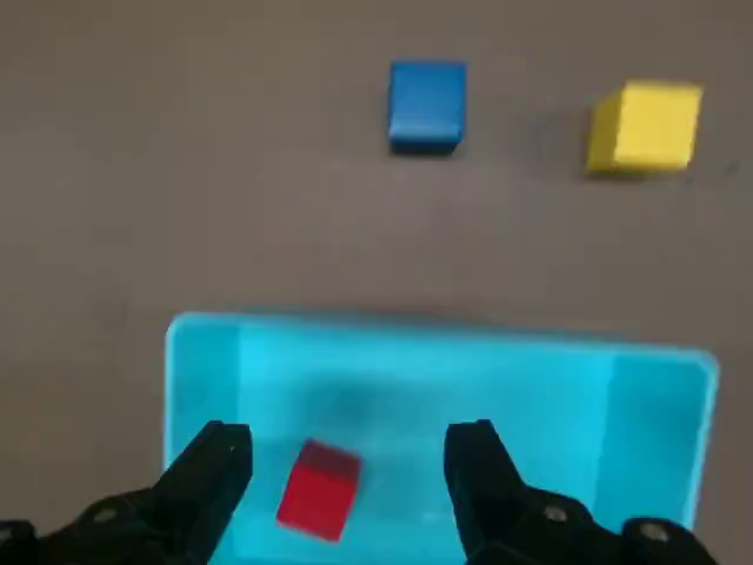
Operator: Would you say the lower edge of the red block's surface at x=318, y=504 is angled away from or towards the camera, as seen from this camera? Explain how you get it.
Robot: Normal (right, down, forward): x=-0.04, y=0.12, z=-0.99
Result: away from the camera
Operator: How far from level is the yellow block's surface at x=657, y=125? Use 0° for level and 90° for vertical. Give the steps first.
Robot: Normal (right, down, forward): x=-0.06, y=0.09, z=-0.99
Up: x=-0.04, y=0.09, z=-0.99
Result: 1 deg
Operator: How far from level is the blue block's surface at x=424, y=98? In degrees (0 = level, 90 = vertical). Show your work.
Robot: Normal (right, down, forward): x=-0.06, y=0.11, z=-0.99
Up: x=-0.04, y=0.09, z=-0.99
Result: 2 deg
